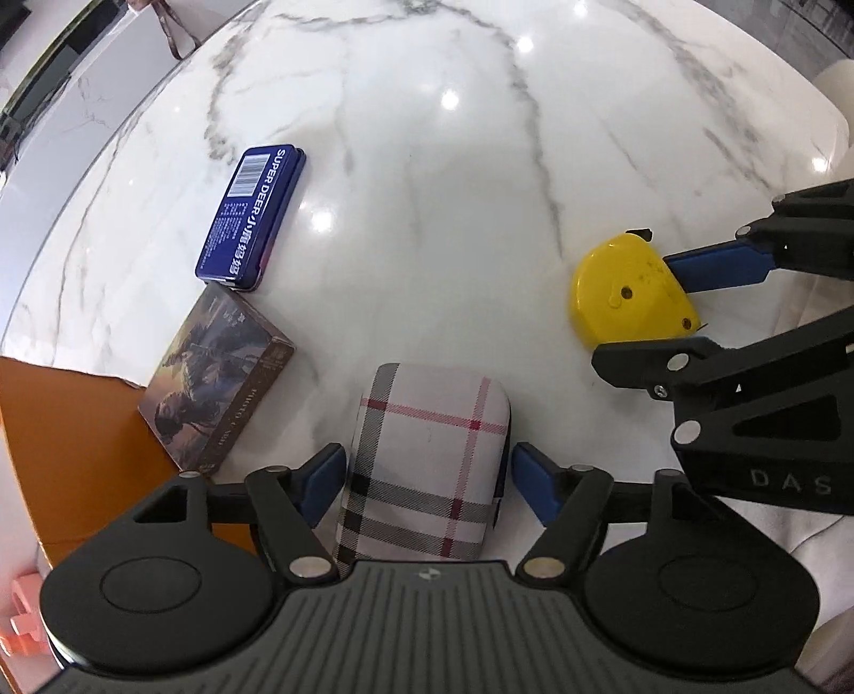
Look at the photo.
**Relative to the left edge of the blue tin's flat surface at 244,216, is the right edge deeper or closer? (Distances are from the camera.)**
Closer.

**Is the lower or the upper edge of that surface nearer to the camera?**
Lower.

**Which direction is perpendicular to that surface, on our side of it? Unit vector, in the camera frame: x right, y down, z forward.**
[-0.19, -0.20, -0.96]

